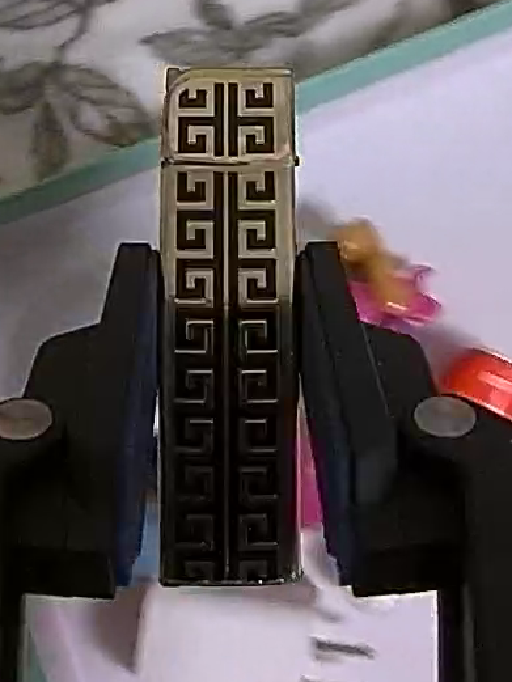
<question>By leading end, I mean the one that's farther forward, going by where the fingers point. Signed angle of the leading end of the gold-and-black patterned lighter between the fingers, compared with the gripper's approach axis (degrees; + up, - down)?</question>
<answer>54</answer>
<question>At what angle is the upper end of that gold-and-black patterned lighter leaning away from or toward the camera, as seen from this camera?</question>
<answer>2 degrees away</answer>
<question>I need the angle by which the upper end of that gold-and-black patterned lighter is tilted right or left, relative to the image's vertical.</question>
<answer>0 degrees</answer>
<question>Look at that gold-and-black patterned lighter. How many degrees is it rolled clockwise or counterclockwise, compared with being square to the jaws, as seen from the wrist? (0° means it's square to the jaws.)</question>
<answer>1 degree clockwise</answer>
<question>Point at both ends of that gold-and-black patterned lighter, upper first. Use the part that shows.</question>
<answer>(226, 68) and (221, 588)</answer>
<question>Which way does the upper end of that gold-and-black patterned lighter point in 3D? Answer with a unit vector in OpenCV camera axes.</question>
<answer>x=0.00, y=-1.00, z=0.01</answer>
